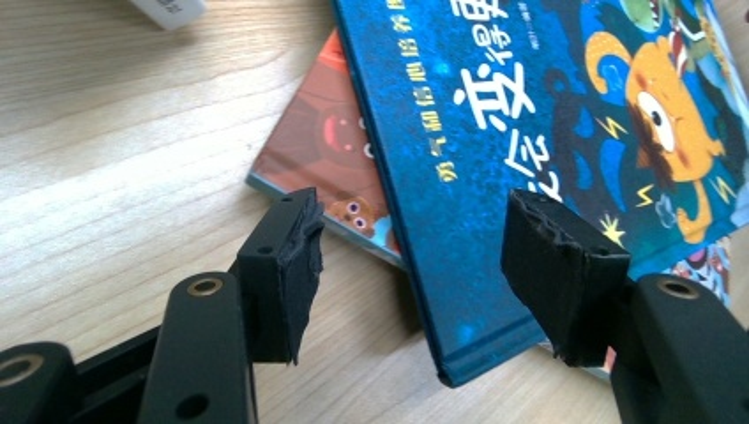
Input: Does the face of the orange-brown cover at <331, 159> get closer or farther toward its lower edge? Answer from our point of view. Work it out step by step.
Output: Normal (right, down, forward): x=0.43, y=-0.18, z=-0.88
Result: closer
